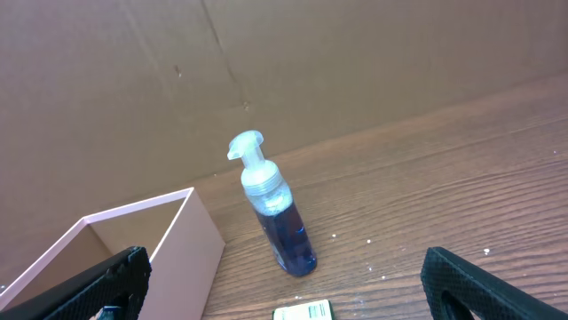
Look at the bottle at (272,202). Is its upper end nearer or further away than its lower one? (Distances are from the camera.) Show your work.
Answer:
Ends: upper (241,133); lower (304,275)
Axis, lower to upper (right, down, forward): x=-0.38, y=-0.90, z=-0.24
Result: Nearer
